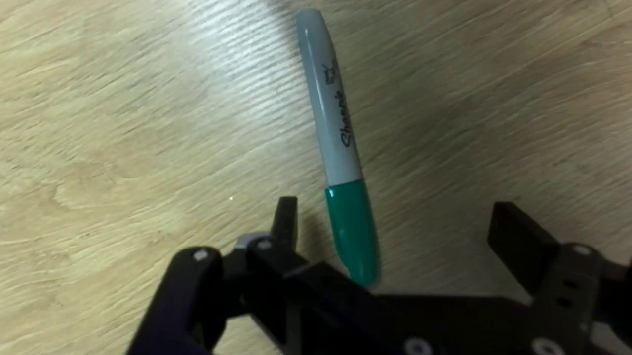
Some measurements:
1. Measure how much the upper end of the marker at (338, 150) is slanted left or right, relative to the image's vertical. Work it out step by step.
Ends: upper (309, 8); lower (365, 286)
Result: Left by 11°.
